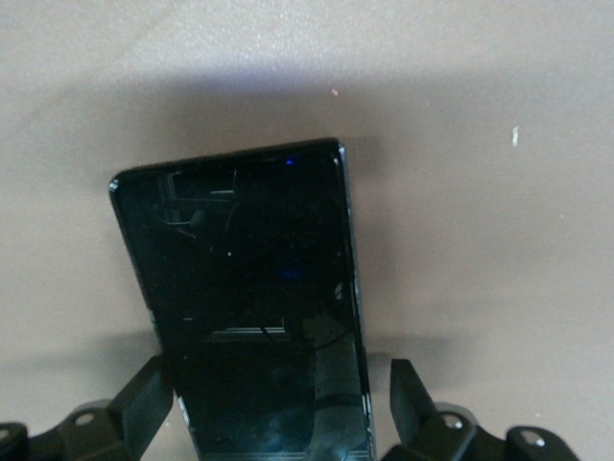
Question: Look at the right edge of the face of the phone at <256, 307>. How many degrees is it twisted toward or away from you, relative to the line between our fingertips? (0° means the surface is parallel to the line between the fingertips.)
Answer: Away from me by 1°

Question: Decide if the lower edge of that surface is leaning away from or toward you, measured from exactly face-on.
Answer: Away from me

